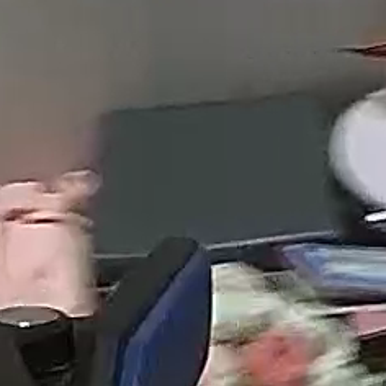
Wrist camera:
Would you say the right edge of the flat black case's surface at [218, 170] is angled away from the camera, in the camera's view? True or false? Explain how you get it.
Normal (right, down, forward): (-0.12, -0.71, -0.69)
Result: false
